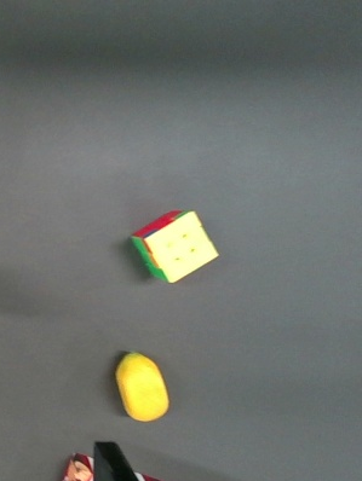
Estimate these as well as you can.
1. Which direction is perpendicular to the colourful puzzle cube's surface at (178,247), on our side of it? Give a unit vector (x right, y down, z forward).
(0.28, 0.06, -0.96)
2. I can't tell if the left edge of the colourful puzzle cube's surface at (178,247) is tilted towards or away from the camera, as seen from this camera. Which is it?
towards
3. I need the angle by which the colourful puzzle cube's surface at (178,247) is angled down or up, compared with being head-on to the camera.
5 degrees down
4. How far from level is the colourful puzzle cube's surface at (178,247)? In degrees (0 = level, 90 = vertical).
6 degrees
